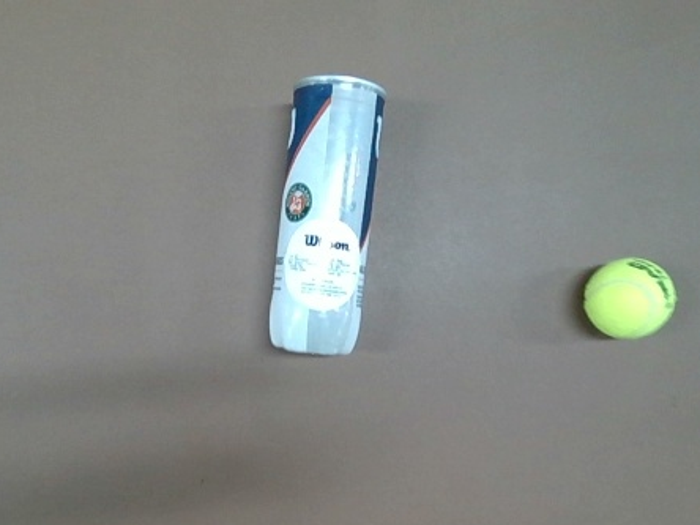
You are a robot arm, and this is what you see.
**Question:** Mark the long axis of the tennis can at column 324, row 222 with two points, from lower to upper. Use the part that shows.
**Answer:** column 308, row 354 and column 341, row 76

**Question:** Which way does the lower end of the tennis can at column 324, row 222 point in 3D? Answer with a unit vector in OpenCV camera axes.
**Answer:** [-0.12, 0.99, 0.00]

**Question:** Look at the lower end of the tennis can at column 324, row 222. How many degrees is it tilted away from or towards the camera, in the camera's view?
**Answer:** Towards the camera by 4 degrees

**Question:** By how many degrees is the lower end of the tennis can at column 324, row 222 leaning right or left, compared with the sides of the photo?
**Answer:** Left by 7 degrees

